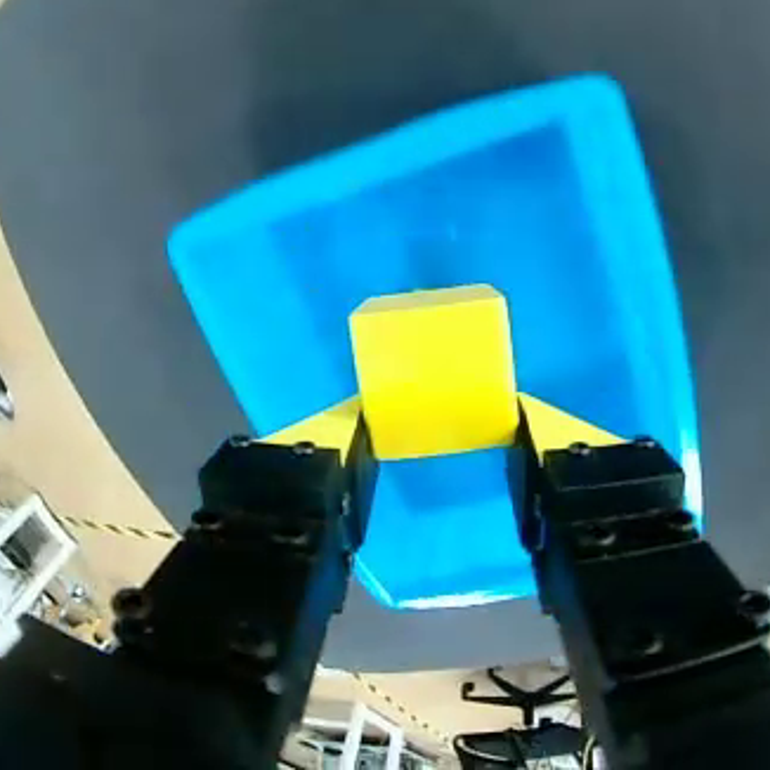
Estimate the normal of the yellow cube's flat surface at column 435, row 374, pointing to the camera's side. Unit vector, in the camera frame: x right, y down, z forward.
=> [-0.09, 0.32, -0.94]
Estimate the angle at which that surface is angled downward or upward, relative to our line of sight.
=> 17 degrees down
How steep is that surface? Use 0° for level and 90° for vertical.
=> 15 degrees
